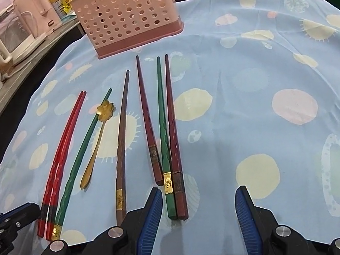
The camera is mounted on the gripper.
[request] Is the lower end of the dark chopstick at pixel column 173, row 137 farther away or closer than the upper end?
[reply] closer
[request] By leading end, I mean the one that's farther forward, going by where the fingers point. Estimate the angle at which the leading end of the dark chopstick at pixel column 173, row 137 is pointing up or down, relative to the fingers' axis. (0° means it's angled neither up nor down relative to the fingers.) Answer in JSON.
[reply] {"direction": "up", "degrees": 37}
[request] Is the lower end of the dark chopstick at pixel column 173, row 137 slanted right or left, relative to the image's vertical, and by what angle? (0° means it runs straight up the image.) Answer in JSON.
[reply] {"direction": "right", "degrees": 6}
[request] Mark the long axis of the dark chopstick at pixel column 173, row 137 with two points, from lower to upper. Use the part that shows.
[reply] column 183, row 220 and column 166, row 54
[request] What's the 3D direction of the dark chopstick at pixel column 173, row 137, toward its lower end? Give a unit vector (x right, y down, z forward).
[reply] x=0.06, y=0.73, z=-0.68
